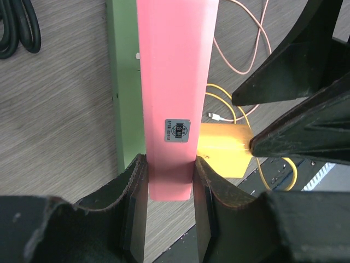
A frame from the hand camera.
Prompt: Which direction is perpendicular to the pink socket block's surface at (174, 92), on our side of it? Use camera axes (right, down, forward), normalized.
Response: (0.07, 0.65, -0.76)

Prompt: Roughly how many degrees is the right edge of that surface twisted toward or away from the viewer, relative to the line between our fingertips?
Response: 3 deg away

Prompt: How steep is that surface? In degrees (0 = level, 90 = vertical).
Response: 42 deg

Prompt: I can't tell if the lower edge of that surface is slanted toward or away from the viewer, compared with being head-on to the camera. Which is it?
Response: Away

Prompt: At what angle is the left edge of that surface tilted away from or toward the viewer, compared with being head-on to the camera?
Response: 4 deg toward

